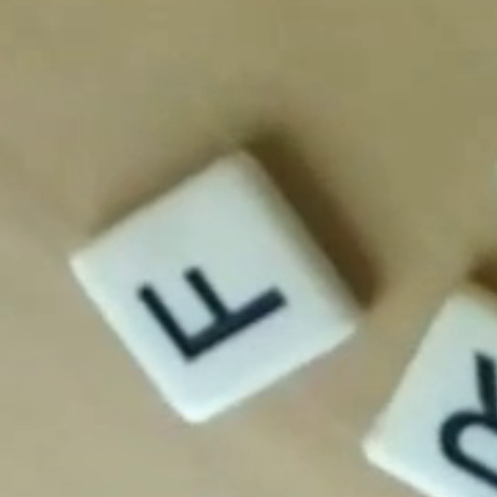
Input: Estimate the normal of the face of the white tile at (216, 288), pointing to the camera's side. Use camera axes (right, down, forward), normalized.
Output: [-0.29, 0.29, -0.91]
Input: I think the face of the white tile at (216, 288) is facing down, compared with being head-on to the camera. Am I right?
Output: Yes.
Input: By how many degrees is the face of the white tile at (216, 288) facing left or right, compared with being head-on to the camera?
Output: Left by 18 deg.
